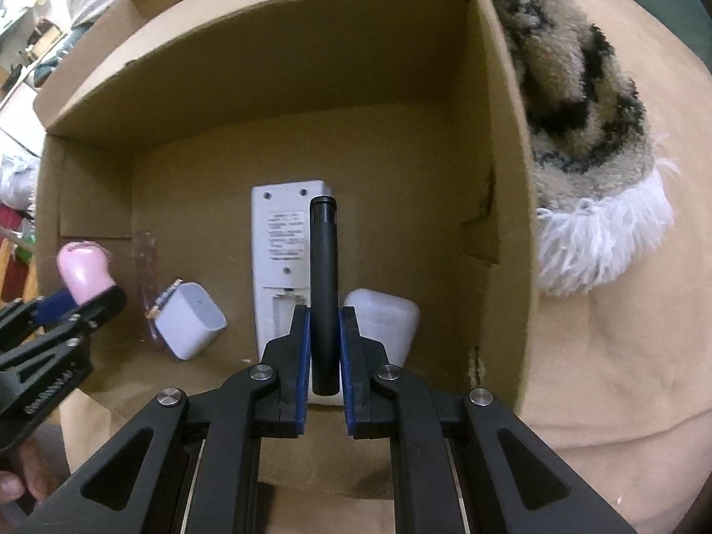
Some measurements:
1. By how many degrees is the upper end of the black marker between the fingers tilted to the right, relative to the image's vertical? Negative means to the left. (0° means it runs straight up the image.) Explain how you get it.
Ends: upper (323, 195); lower (325, 396)
Result: -1
